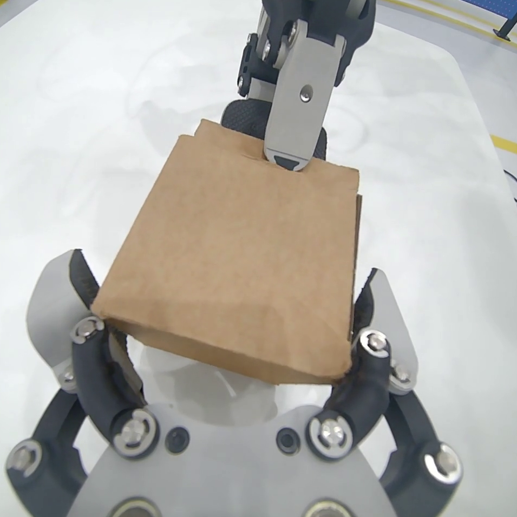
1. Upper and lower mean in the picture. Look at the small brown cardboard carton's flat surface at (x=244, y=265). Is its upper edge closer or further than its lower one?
Further.
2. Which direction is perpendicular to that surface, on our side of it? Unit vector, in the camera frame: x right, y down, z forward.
[0.18, -0.47, -0.87]
